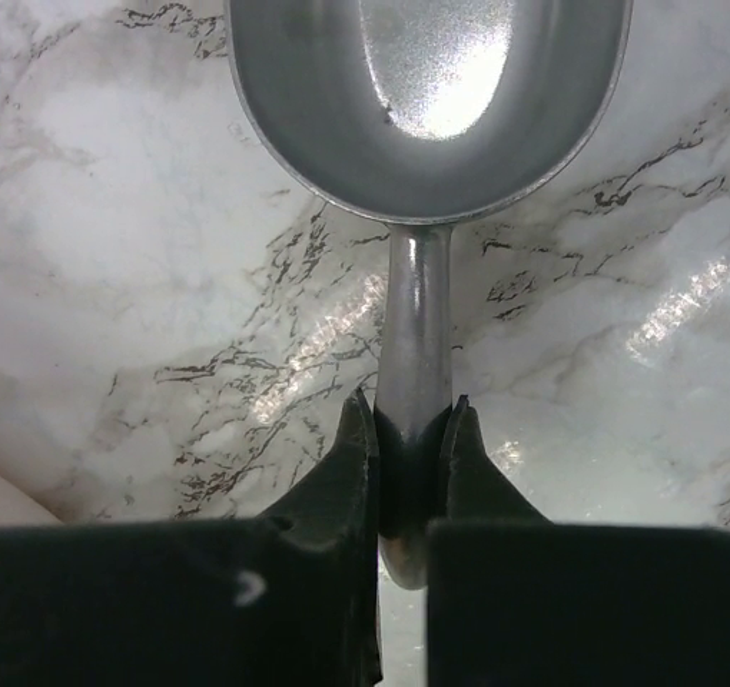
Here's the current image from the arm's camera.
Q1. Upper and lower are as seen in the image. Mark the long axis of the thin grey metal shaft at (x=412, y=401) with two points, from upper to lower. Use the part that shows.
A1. (x=423, y=225) and (x=401, y=588)

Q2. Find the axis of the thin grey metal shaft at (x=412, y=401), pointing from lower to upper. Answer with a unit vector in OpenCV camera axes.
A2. (0.07, -1.00, 0.07)

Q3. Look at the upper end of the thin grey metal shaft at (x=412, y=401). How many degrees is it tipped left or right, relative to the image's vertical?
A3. right by 3 deg

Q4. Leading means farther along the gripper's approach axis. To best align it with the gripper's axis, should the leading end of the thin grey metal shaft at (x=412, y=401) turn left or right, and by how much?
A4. turn it left by 5 deg

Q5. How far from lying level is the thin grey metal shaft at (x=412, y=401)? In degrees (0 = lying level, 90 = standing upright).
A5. 19 deg

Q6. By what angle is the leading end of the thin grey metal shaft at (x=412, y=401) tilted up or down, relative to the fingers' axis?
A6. up by 36 deg

